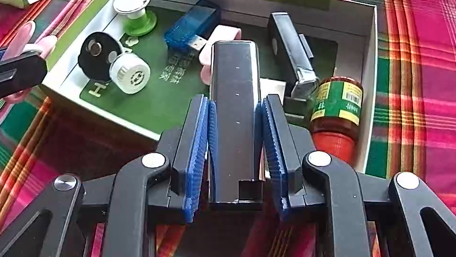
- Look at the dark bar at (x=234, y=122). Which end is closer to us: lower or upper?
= the lower end
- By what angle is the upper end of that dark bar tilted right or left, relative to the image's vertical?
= 0 degrees
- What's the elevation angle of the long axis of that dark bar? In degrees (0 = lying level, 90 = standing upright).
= 2 degrees
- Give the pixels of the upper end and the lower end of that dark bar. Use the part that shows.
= (x=235, y=39) and (x=234, y=205)
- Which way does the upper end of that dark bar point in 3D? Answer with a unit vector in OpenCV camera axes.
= (0.02, -0.92, 0.39)
